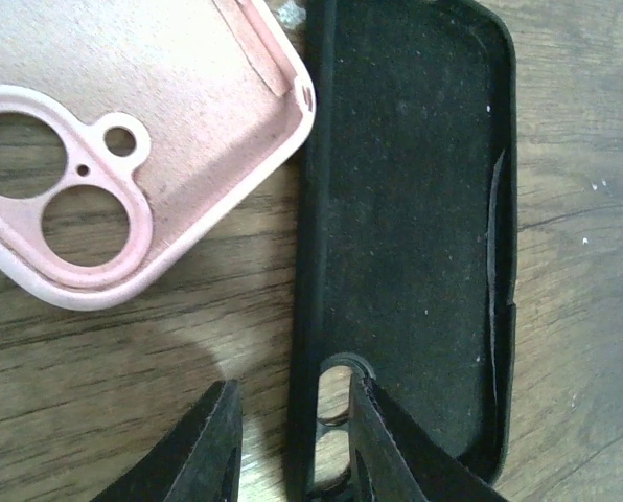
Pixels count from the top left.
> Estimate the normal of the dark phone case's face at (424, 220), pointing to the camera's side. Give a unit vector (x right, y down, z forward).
(0.51, -0.01, -0.86)
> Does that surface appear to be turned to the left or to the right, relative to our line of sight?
To the right.
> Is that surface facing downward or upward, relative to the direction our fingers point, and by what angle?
Upward by 24 deg.
